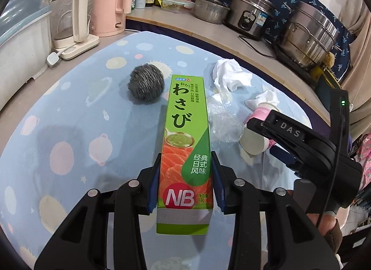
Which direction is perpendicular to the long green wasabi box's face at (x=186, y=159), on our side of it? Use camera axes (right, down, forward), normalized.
(0.10, -0.50, -0.86)
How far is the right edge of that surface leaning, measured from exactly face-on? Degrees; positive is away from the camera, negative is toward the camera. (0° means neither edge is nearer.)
7
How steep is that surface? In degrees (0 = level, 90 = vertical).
9 degrees
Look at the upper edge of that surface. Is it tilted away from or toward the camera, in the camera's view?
away
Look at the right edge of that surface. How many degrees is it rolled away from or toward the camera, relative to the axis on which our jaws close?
away by 5 degrees
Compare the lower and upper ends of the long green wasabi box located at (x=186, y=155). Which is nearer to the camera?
lower
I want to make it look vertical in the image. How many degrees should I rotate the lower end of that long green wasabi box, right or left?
0 degrees
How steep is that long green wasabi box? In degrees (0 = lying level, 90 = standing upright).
0 degrees
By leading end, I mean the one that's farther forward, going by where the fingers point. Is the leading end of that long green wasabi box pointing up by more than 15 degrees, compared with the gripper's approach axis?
yes
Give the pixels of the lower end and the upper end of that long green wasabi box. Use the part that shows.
(x=186, y=234) and (x=185, y=75)
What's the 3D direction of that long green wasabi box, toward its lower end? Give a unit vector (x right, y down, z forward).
(0.00, 0.86, -0.50)
